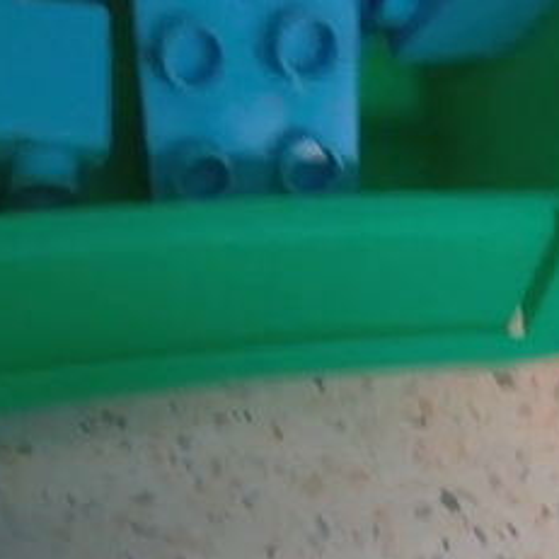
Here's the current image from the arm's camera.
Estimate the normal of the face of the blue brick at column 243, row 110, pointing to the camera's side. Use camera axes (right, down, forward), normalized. x=0.16, y=0.17, z=-0.97
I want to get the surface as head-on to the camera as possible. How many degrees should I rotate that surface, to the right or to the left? Turn it left by 7°.
